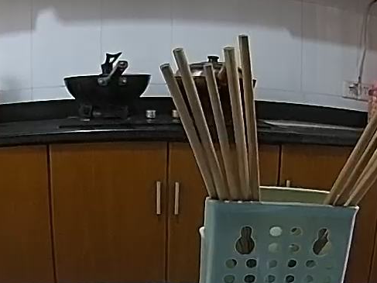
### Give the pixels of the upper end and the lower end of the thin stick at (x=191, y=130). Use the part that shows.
(x=164, y=63) and (x=216, y=198)

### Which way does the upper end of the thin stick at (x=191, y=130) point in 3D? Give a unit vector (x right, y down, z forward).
x=-0.32, y=-0.86, z=-0.39

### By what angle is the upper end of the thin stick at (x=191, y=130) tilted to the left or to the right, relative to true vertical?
22 deg to the left

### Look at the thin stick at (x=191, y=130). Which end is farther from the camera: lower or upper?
the lower end

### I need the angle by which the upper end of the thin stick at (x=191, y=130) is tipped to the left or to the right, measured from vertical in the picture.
21 deg to the left

